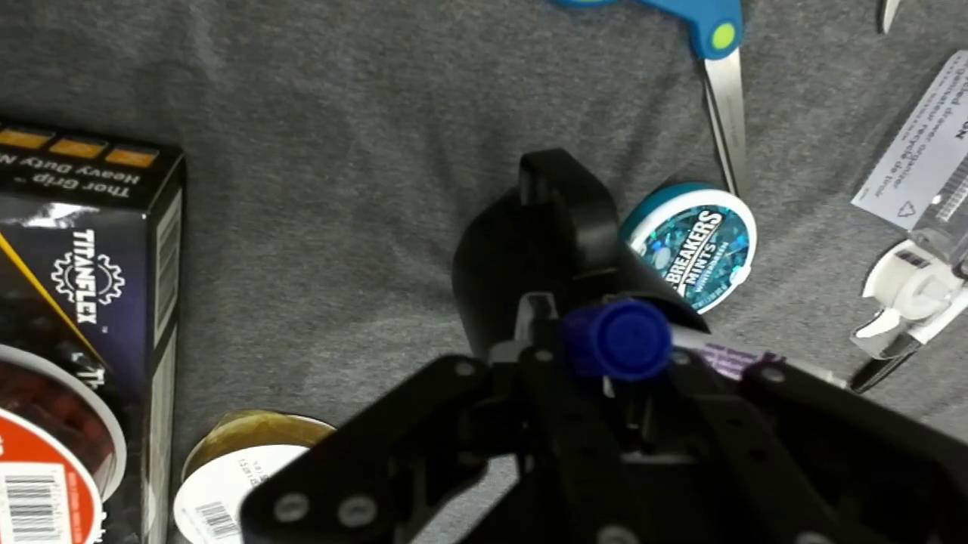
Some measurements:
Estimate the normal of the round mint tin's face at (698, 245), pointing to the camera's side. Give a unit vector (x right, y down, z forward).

[0.21, 0.47, -0.86]

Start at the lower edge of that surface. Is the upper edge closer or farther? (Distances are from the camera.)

closer

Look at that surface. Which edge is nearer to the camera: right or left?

left

